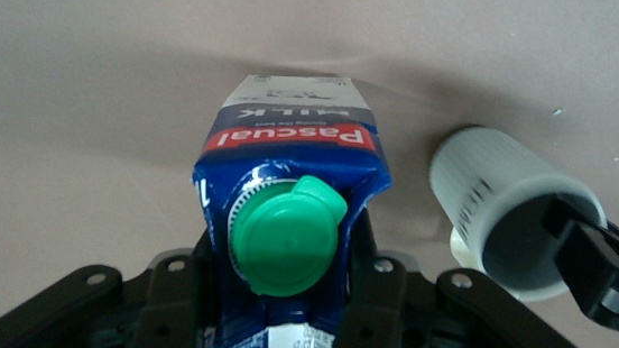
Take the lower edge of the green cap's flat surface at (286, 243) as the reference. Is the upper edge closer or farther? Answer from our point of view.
closer
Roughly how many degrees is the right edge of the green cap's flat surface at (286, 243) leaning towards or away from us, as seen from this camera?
4° away from us
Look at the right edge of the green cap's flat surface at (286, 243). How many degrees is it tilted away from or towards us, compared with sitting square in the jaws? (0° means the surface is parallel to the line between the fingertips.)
8° away from us
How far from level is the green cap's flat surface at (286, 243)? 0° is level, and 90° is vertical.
8°
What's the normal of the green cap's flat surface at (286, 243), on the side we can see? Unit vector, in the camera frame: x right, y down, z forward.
(0.11, 0.27, -0.96)
